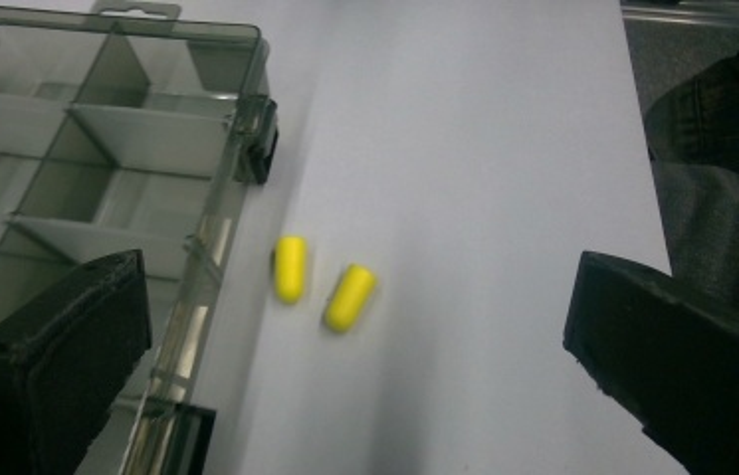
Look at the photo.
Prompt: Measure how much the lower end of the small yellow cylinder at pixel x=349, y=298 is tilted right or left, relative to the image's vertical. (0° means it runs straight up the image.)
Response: 28° left

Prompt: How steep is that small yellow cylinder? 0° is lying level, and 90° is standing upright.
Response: 9°

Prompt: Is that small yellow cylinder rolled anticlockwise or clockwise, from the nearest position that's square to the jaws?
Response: clockwise

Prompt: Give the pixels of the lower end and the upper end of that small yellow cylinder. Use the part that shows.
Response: x=333, y=329 and x=365, y=268

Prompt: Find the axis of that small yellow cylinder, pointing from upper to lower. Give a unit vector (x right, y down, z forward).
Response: x=-0.46, y=0.86, z=-0.25

